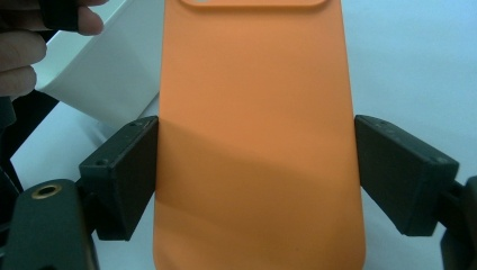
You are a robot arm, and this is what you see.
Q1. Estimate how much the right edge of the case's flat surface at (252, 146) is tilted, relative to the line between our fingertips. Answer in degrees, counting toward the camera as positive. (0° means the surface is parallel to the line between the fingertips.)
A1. 0

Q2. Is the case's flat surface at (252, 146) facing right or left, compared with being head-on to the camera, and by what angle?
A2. 3 degrees right.

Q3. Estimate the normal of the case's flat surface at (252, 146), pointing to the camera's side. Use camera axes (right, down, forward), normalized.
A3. [0.00, -0.12, -0.99]

